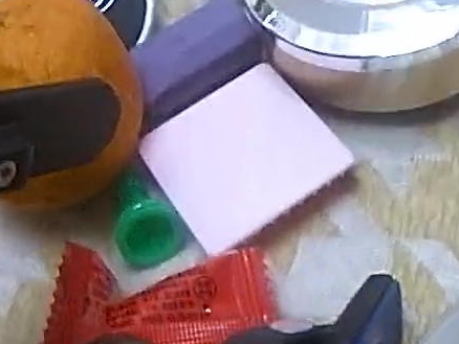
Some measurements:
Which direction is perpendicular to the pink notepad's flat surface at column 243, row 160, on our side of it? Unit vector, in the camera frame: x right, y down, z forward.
[-0.23, -0.53, -0.81]
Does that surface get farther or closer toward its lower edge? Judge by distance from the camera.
Closer.
